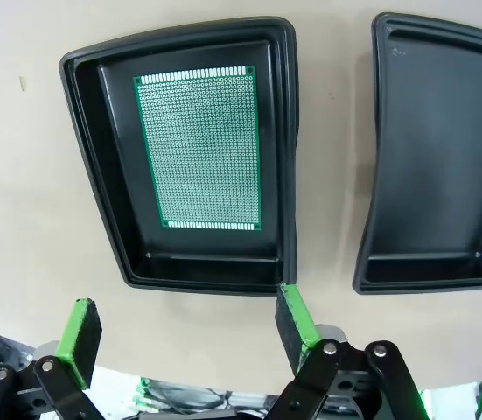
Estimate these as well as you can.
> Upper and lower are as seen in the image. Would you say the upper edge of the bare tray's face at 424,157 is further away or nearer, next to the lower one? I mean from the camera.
Nearer
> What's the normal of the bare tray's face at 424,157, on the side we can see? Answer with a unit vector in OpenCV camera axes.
[-0.10, 0.51, -0.85]
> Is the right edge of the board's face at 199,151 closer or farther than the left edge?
Closer
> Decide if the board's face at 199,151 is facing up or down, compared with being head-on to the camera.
Down
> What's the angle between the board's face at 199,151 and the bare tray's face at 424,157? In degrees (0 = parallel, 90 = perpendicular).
0 deg
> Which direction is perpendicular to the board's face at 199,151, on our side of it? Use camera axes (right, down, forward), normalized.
[-0.11, 0.51, -0.85]
